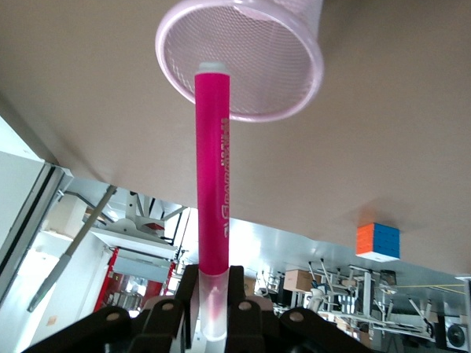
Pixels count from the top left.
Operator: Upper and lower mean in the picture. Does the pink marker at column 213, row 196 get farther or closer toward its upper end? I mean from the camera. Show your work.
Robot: Ends: upper column 211, row 62; lower column 214, row 340
Axis, lower to upper (right, down, forward): (0.00, -0.97, -0.22)
Result: closer
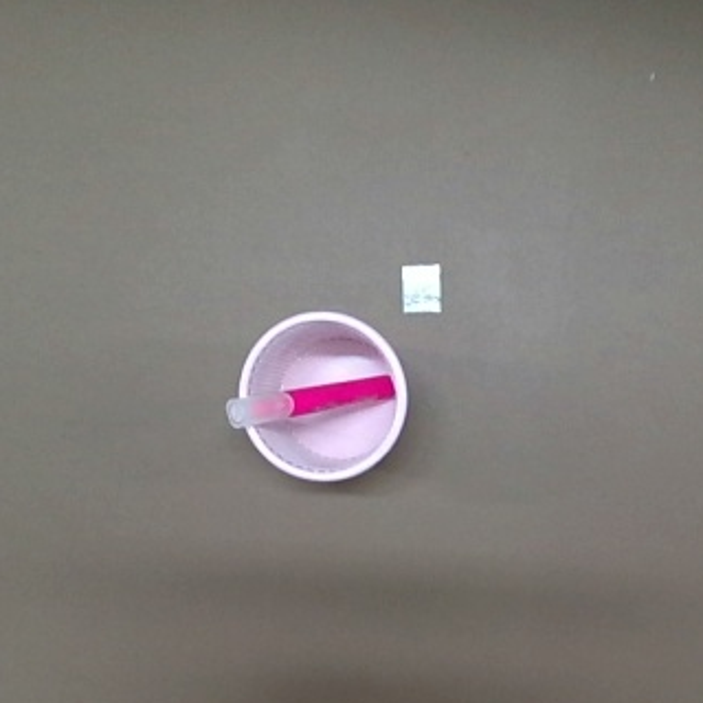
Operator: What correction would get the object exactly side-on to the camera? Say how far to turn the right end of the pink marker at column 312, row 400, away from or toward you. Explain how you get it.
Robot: Ends: right column 394, row 384; left column 228, row 416
Axis, left to right (right, down, forward): (0.68, -0.10, 0.73)
Result: turn it 44 deg toward me
